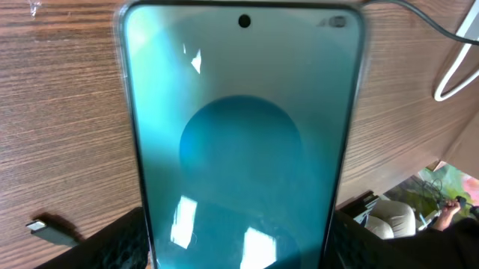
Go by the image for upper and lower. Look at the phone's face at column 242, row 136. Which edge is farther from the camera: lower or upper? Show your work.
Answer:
Normal (right, down, forward): x=0.03, y=0.33, z=-0.94
Result: the lower edge
